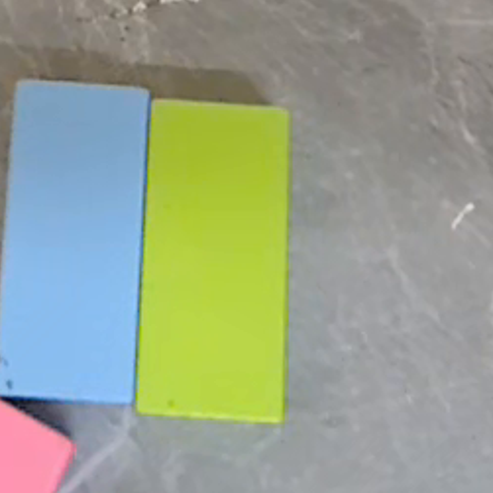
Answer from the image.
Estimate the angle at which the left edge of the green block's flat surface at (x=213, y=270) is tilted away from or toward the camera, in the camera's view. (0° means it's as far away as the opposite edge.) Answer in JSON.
{"direction": "toward", "degrees": 5}
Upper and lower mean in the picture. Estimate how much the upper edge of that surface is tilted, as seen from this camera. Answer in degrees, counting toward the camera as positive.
-5
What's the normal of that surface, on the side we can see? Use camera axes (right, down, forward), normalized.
(0.11, -0.10, -0.99)
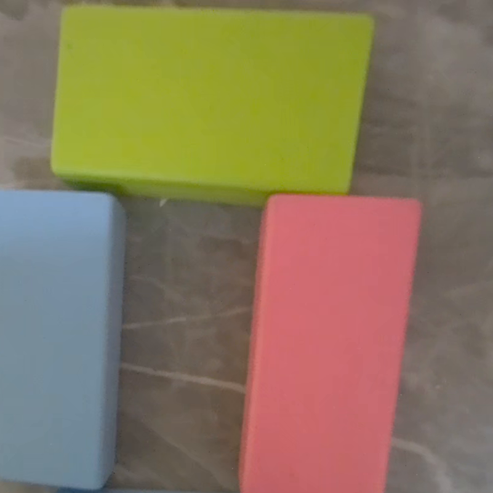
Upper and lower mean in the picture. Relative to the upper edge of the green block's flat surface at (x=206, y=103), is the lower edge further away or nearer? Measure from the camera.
Nearer
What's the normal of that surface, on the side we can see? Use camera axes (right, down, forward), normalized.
(0.07, -0.13, -0.99)
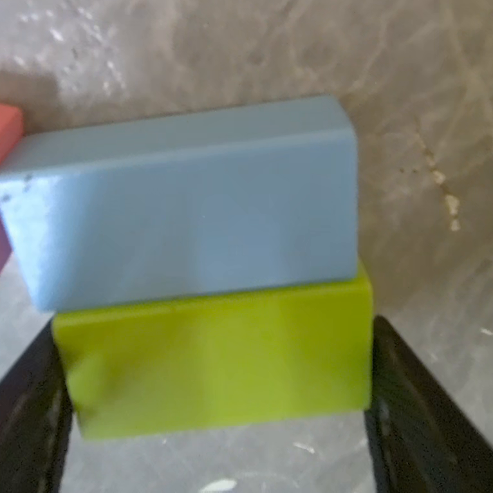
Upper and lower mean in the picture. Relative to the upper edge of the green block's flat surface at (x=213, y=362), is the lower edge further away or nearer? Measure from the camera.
Further away
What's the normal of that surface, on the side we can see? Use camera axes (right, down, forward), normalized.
(0.07, 0.60, -0.80)
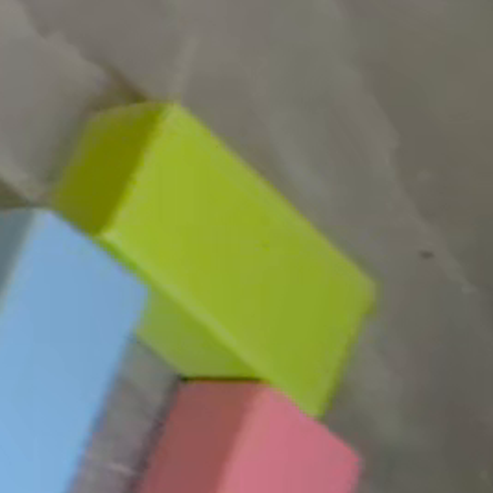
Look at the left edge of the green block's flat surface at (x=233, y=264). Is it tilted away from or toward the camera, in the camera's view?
Toward
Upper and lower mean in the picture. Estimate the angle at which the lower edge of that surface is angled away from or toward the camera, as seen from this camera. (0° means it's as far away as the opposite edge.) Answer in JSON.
{"direction": "toward", "degrees": 6}
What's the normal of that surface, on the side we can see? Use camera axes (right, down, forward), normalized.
(0.84, -0.06, -0.54)
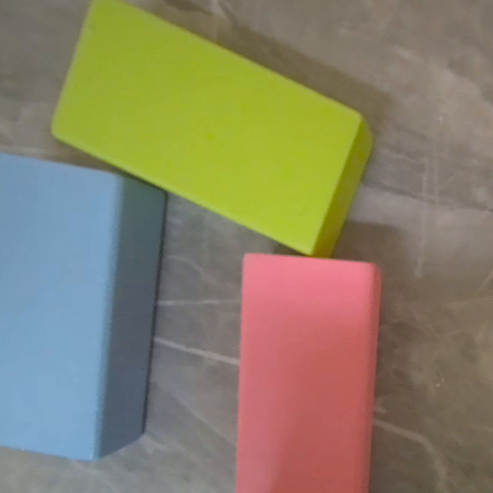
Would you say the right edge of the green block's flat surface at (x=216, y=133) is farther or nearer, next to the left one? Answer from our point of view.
Nearer
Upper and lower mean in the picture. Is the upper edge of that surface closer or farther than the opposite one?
Farther
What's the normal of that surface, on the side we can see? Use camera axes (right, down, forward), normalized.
(-0.44, -0.11, -0.89)
